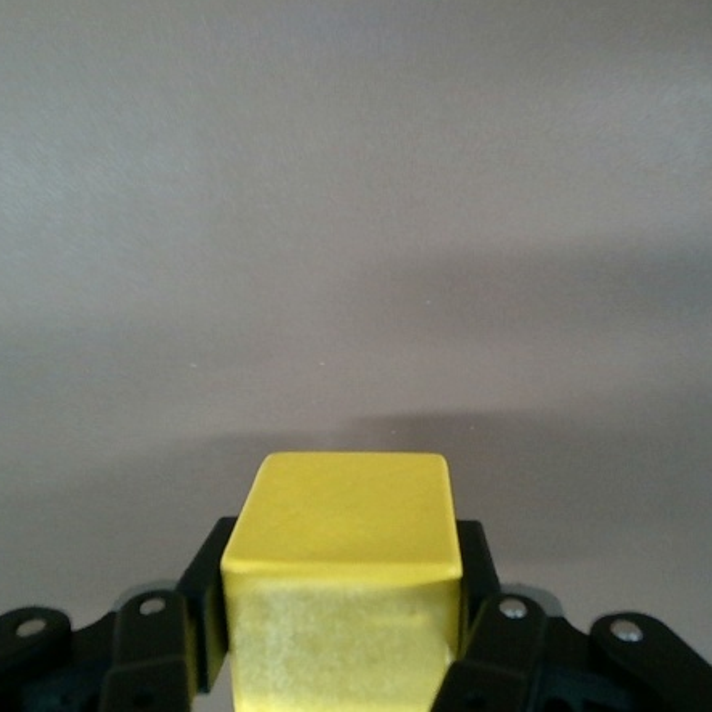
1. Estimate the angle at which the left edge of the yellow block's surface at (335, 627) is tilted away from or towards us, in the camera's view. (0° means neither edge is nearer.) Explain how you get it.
Normal (right, down, forward): [-0.06, 0.32, -0.95]
Result: 6 deg away
